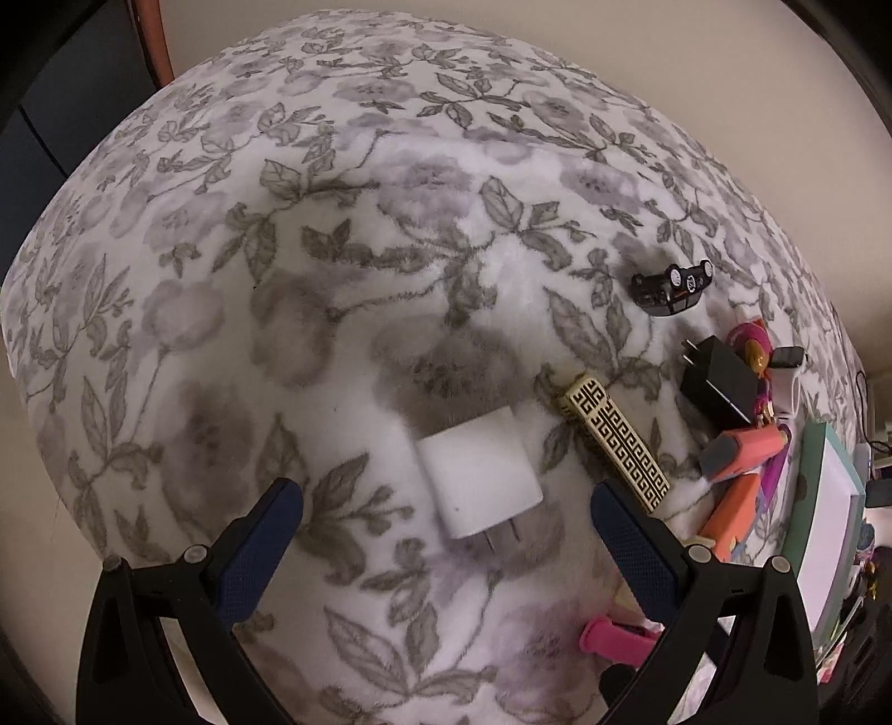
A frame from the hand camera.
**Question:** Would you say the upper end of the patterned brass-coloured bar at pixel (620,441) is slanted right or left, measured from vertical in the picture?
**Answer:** left

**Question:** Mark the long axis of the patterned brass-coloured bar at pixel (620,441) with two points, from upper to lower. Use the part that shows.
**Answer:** (574,381) and (663,503)

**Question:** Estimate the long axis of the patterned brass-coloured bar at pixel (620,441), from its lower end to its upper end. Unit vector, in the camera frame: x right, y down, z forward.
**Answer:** (-0.64, -0.76, 0.14)

